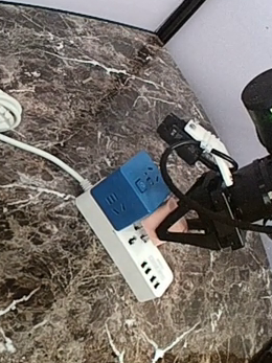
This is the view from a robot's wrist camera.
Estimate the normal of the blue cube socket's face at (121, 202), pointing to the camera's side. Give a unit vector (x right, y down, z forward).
x=-0.48, y=0.41, z=-0.77
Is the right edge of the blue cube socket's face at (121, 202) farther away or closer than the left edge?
closer
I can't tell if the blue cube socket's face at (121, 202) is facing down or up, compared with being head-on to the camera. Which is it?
down
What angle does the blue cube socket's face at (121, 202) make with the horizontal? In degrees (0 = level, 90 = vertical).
88 degrees
